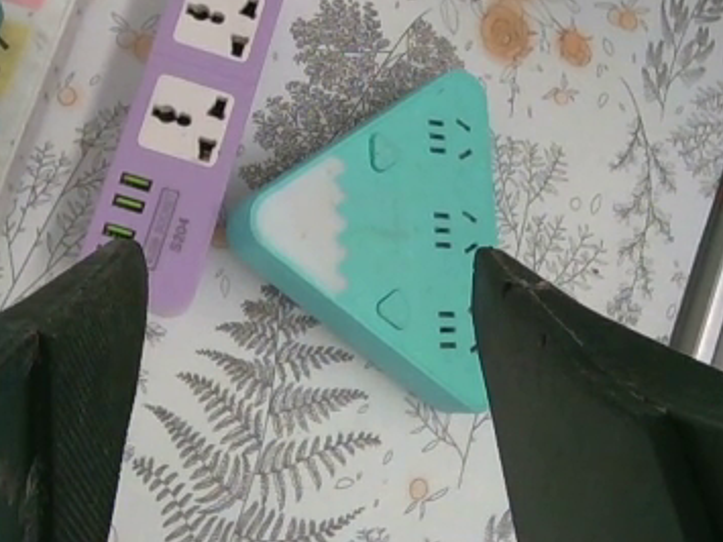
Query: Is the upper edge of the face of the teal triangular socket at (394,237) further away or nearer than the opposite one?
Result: further away
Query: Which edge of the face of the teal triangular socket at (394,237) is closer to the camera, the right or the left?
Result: left
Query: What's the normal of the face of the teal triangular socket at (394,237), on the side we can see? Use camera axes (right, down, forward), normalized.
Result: (0.45, -0.11, -0.89)
